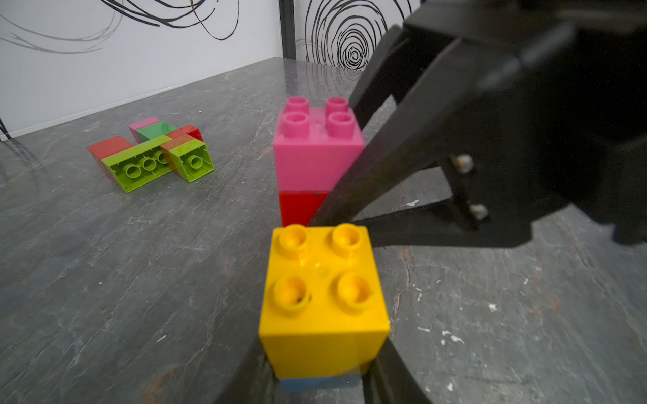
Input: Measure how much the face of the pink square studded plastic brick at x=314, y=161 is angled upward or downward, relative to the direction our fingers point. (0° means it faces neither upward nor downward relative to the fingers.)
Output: Downward by 11 degrees
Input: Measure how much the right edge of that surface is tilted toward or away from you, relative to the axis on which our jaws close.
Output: Away from me by 2 degrees
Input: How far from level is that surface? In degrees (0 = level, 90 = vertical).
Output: 86 degrees
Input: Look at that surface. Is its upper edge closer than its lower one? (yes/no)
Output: Yes
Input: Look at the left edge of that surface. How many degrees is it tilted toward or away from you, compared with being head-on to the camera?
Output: Toward me by 1 degree
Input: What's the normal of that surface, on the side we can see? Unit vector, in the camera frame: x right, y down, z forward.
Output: [0.05, 0.62, -0.79]
